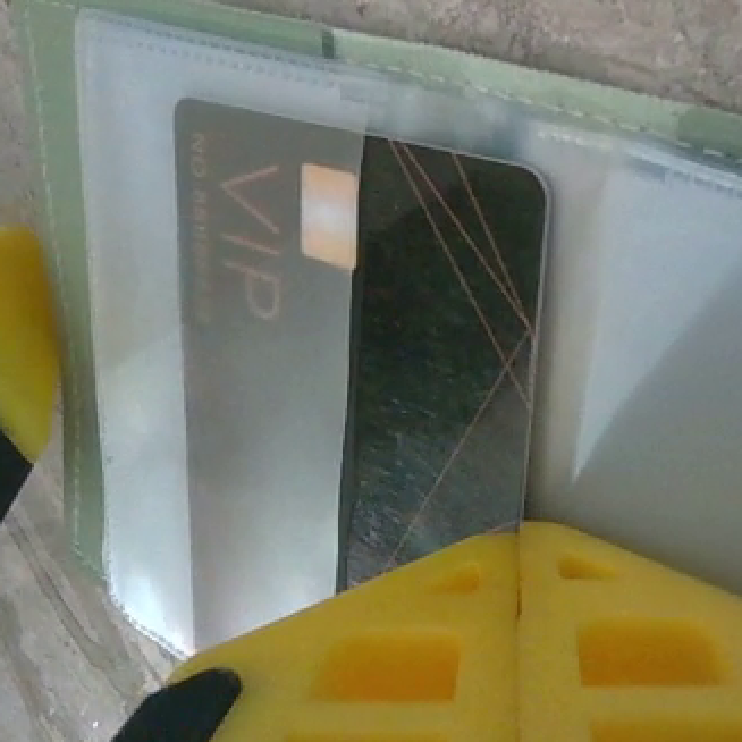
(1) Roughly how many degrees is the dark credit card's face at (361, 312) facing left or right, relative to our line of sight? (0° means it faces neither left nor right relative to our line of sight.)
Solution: left by 45 degrees
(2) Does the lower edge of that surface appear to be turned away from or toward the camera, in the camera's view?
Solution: away from the camera
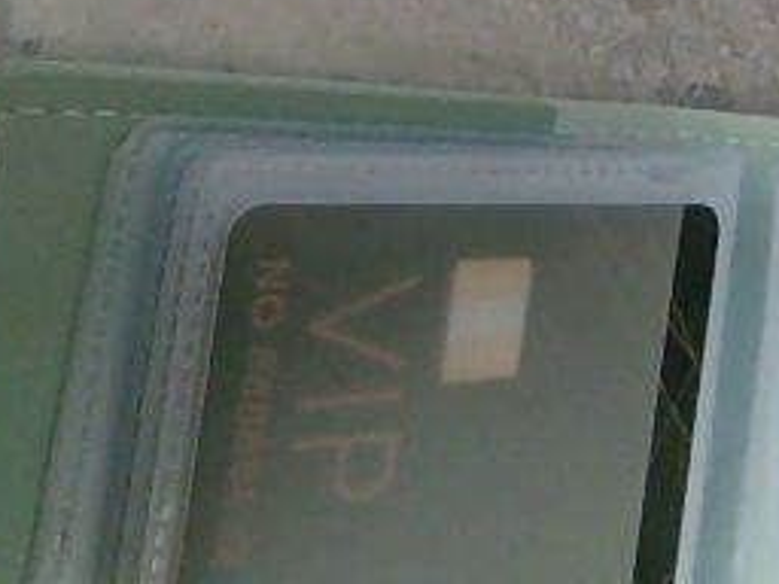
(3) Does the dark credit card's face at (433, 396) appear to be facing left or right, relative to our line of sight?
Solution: right
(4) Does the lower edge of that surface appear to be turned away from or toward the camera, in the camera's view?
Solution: away from the camera
